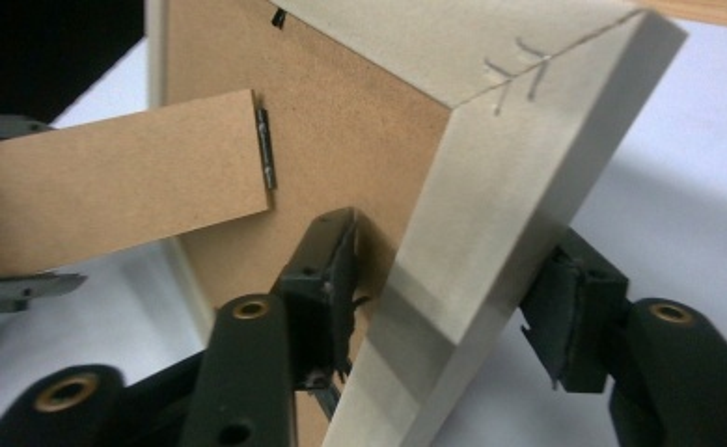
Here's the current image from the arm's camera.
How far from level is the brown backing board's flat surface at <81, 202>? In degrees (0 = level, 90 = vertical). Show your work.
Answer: Normal (right, down, forward): (-0.20, 0.15, -0.97)
Up: (-0.41, -0.46, -0.79)
Result: 39 degrees
